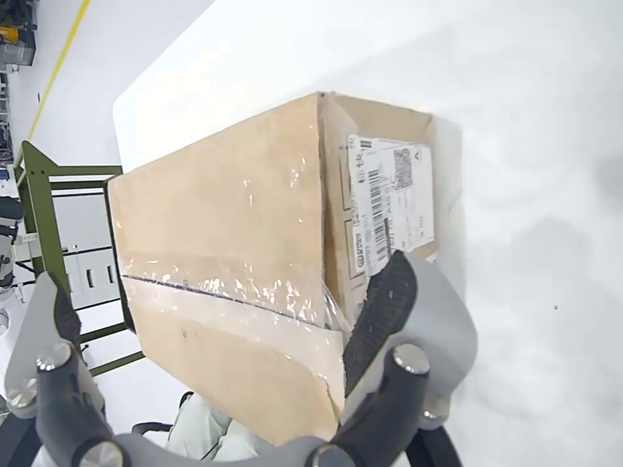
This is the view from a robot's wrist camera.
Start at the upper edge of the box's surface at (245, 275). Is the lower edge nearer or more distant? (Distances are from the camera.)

more distant

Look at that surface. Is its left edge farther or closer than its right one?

farther

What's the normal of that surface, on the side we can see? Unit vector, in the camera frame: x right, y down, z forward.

x=-0.60, y=0.16, z=-0.79

